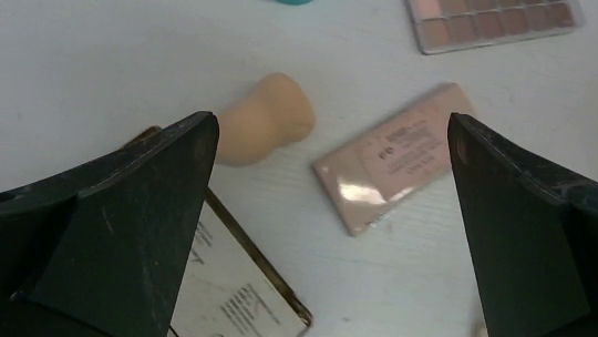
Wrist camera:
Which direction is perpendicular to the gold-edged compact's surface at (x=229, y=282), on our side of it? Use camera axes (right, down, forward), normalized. [0.14, -0.09, -0.99]
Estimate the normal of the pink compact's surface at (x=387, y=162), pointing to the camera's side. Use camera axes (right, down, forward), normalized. [0.13, -0.08, -0.99]
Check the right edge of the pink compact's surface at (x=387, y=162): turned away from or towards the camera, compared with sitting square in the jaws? Away
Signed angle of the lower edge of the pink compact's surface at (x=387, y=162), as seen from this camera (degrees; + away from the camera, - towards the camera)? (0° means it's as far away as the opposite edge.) -6
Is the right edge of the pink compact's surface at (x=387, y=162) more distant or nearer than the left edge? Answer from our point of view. More distant
